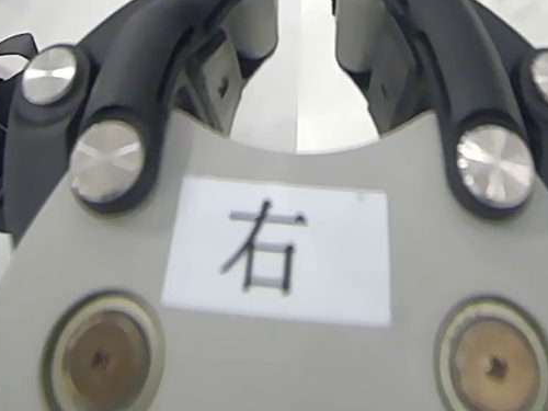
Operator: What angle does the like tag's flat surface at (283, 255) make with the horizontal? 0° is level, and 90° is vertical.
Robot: 49°.
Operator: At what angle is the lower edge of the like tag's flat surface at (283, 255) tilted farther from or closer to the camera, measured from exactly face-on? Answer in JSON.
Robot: {"direction": "closer", "degrees": 12}
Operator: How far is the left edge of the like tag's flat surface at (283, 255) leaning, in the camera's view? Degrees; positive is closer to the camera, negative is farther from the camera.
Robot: 1
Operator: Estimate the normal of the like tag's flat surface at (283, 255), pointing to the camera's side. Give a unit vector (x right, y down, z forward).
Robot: x=0.01, y=-0.27, z=-0.96
